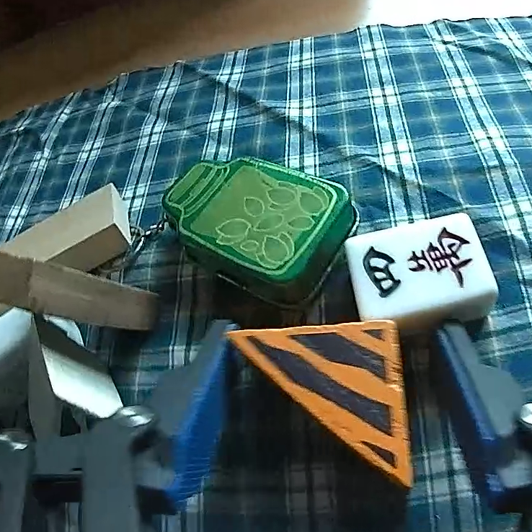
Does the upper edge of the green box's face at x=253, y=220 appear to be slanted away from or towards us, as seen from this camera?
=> Away
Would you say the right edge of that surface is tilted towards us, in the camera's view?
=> Yes
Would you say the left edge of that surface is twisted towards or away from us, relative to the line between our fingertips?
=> Away
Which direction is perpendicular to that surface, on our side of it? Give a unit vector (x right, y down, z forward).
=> x=-0.27, y=-0.50, z=-0.82
